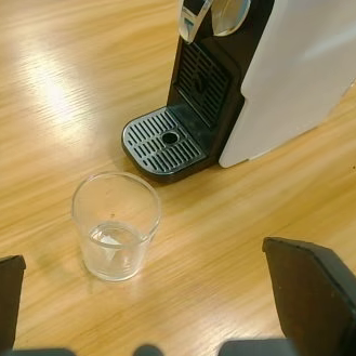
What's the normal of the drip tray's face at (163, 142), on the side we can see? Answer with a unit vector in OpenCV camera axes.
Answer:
(0.22, -0.59, -0.78)
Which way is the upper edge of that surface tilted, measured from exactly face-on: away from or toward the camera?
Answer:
away
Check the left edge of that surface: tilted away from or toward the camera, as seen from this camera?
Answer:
toward
